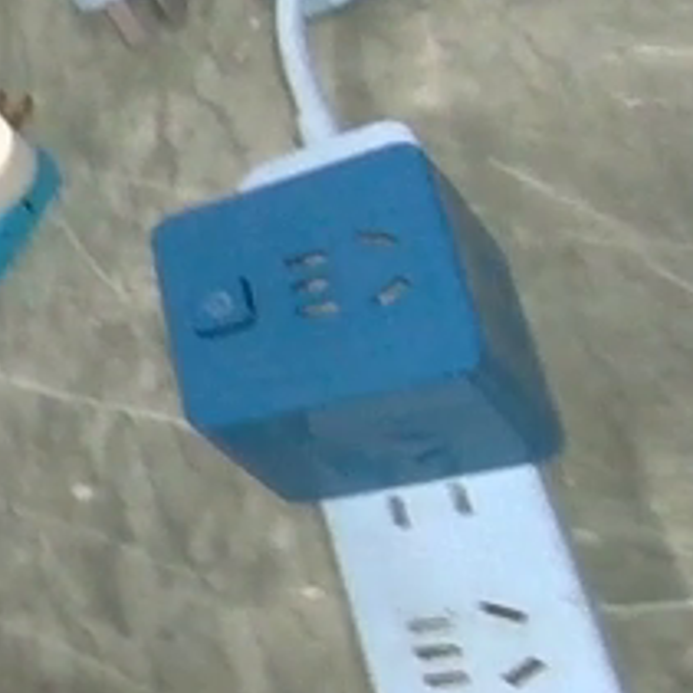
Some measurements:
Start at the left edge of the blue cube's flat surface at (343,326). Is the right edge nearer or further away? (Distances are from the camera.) nearer
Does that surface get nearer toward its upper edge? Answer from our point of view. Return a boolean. false
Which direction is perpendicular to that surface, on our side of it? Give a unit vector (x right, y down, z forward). x=-0.31, y=-0.32, z=-0.90
